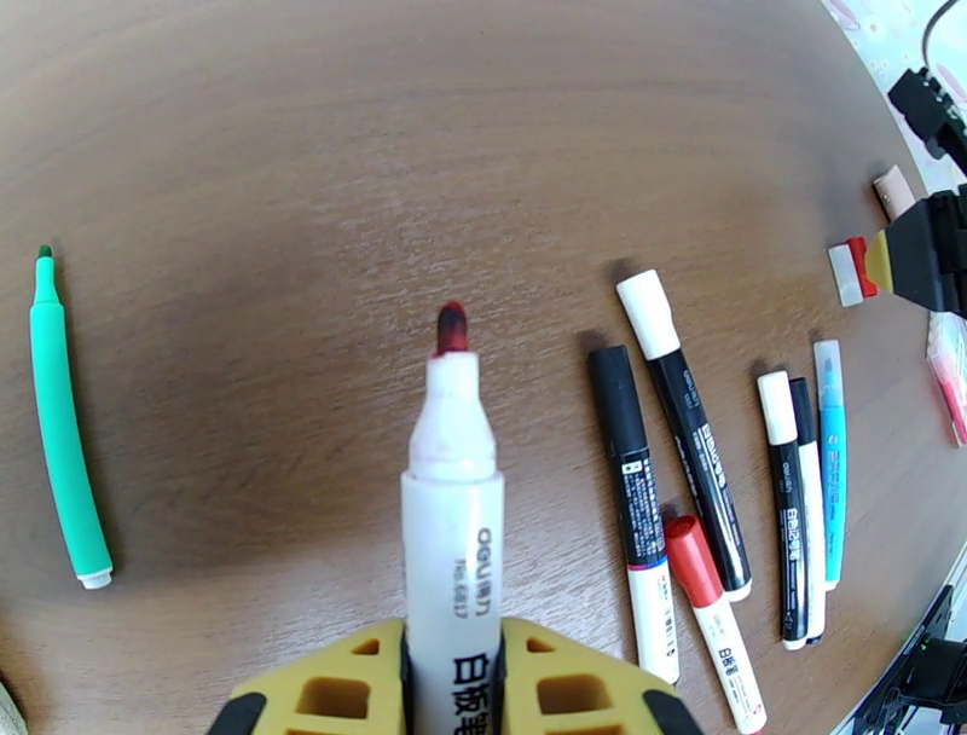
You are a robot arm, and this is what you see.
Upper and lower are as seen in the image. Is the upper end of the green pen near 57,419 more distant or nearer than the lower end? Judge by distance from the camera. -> more distant
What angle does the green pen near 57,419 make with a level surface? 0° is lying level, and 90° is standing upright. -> 0 deg
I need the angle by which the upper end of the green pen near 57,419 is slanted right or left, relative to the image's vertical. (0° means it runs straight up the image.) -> 9 deg left
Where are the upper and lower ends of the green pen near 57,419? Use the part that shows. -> 46,245 and 99,587
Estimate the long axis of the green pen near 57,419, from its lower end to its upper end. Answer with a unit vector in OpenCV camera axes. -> x=-0.26, y=-0.96, z=0.07
